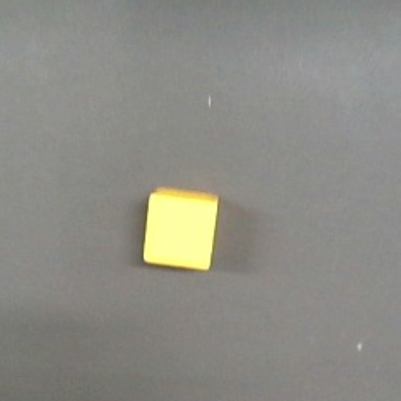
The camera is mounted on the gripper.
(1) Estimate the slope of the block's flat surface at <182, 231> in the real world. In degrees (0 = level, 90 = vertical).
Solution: 2 deg
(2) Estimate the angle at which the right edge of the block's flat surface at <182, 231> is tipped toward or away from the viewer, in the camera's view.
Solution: 2 deg toward the viewer
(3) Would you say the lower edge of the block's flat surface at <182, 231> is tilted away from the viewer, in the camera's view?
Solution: yep
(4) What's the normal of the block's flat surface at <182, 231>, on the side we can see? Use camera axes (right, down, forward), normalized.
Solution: (-0.01, 0.10, -1.00)
